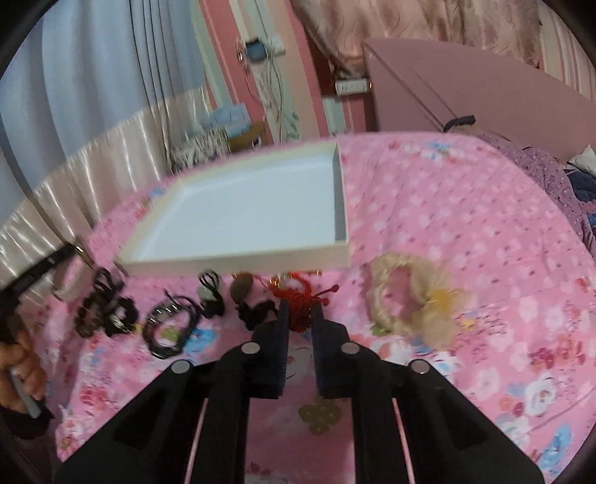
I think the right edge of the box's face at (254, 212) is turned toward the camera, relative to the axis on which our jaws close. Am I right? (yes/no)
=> yes
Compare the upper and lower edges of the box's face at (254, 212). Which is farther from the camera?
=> the upper edge
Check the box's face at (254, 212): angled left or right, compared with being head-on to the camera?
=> left
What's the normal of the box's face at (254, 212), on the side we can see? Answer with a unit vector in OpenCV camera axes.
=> x=-0.23, y=-0.70, z=-0.67
